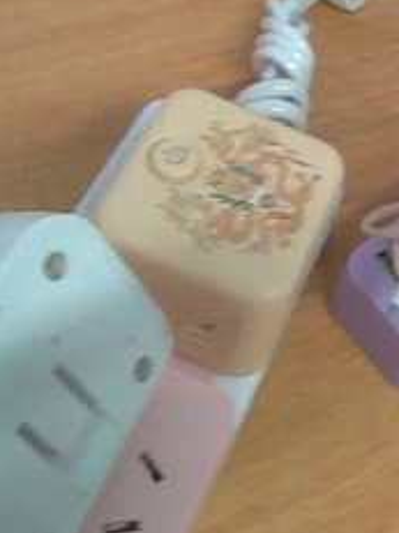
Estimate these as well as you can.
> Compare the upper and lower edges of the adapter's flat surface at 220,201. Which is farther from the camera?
the upper edge
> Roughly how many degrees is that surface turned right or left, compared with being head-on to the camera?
7 deg right
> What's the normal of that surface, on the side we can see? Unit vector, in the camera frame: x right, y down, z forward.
[0.09, -0.44, -0.89]
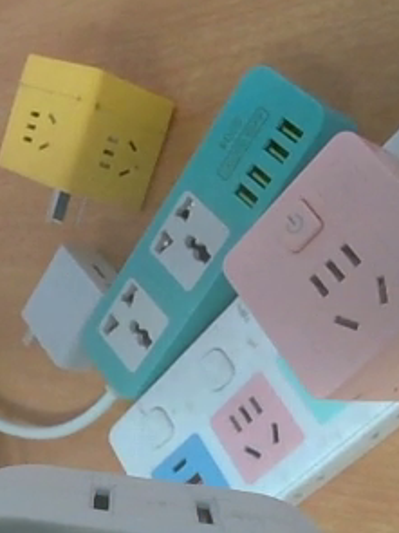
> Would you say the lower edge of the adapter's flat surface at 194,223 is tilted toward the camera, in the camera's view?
yes
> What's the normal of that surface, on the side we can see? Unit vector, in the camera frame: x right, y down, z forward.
[-0.60, -0.13, -0.79]
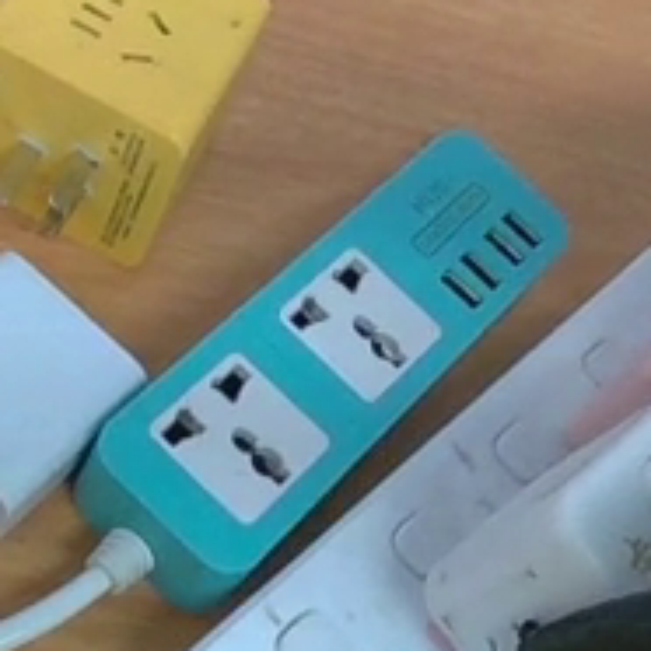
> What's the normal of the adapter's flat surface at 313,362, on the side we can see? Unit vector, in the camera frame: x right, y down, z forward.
[0.34, -0.47, -0.81]
